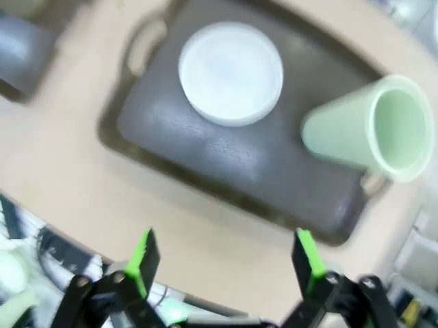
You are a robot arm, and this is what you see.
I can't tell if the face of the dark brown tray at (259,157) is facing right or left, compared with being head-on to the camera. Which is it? Right
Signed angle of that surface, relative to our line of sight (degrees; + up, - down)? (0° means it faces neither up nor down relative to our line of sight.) -3
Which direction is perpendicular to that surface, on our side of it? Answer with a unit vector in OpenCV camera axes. x=0.08, y=0.07, z=-0.99
